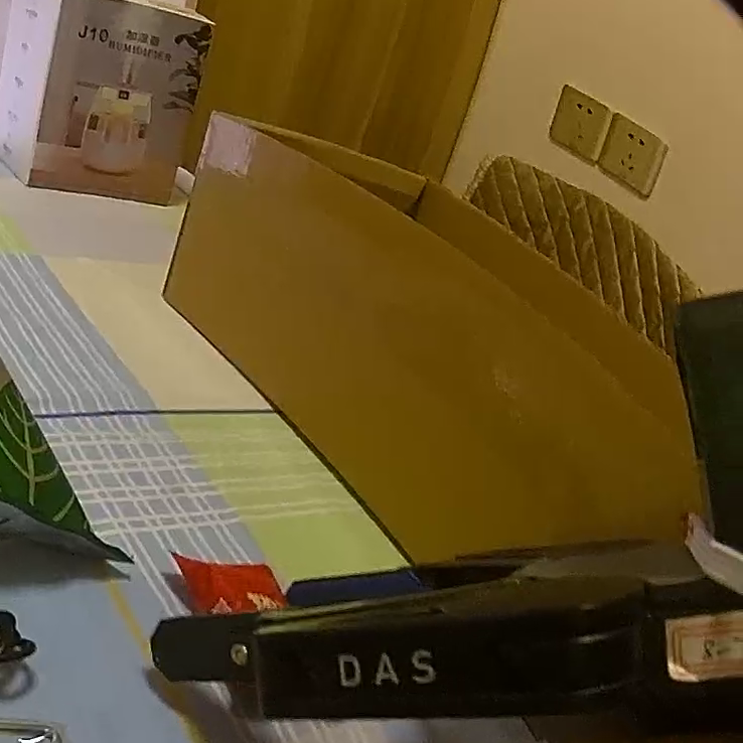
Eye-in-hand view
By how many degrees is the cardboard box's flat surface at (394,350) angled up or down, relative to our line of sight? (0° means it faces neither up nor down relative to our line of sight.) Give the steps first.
Normal (right, down, forward): (-0.64, 0.01, -0.77)
Result: 0 deg
